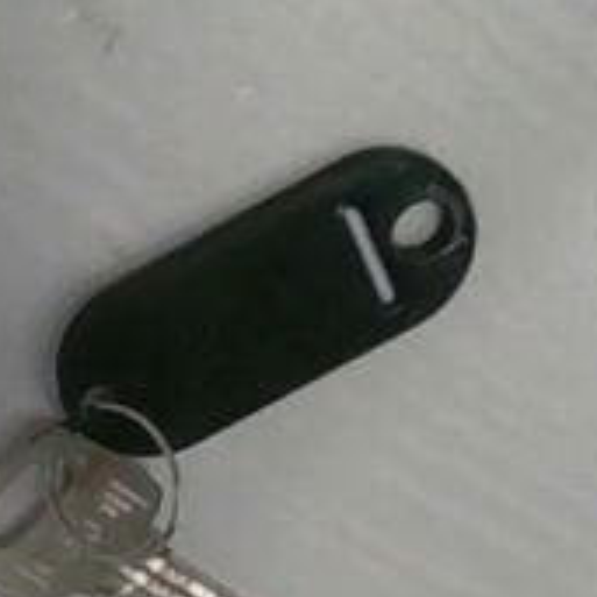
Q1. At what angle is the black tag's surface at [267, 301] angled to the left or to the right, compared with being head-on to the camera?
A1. 16° to the right

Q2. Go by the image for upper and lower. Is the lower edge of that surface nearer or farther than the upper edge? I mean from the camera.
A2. Farther

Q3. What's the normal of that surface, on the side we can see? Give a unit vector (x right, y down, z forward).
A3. [0.26, 0.46, -0.85]

